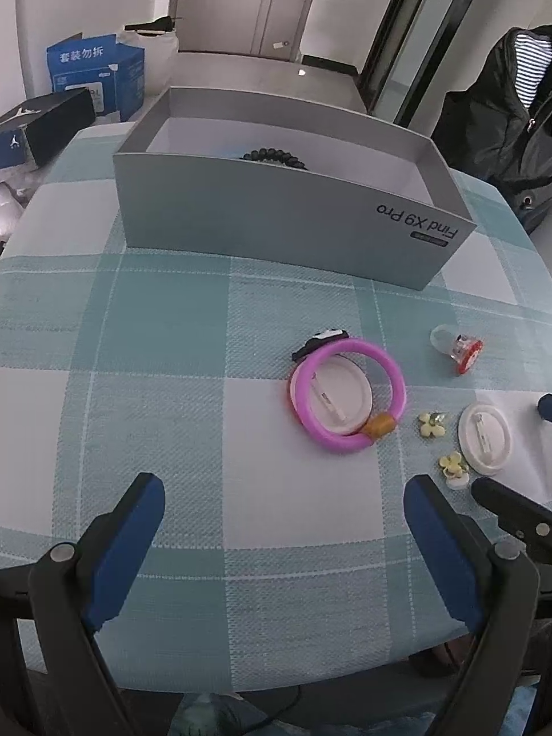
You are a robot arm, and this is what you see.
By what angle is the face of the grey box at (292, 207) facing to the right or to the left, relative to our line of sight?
Left by 1 deg.
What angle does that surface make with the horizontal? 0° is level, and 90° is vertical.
89 deg.
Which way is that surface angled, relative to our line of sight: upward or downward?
Down.
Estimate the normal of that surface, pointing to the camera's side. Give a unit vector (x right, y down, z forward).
[-0.03, 0.90, -0.44]
